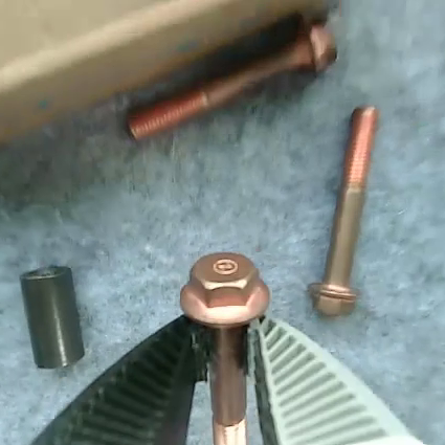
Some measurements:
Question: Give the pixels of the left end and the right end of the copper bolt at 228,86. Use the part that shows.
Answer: 129,131 and 333,38

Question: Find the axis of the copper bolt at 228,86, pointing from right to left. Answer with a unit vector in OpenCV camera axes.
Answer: (-0.91, 0.38, 0.14)

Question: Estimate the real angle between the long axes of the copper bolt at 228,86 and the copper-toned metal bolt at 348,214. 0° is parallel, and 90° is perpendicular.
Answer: 59 deg

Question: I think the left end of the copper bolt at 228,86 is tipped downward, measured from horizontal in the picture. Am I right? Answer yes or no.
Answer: yes

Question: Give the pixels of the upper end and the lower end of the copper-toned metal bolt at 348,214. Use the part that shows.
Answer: 367,106 and 330,315

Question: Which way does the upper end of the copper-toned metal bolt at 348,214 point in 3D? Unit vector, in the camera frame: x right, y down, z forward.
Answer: (0.15, -0.99, -0.02)

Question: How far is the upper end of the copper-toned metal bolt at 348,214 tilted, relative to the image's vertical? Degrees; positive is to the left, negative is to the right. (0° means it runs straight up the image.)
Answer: -10

